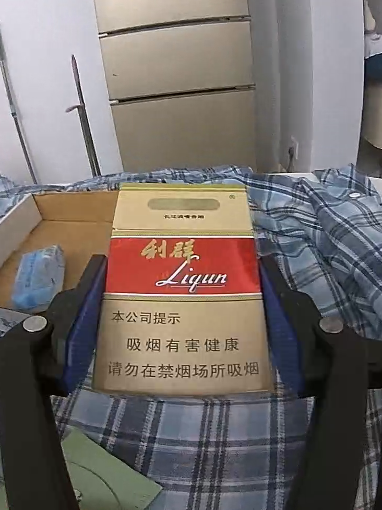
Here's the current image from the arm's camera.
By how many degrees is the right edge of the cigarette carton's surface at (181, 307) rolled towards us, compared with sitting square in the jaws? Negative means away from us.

0

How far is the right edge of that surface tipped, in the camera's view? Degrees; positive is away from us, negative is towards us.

0

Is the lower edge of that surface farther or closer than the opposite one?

Closer

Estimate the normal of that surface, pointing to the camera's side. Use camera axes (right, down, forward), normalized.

x=0.03, y=-0.50, z=-0.87

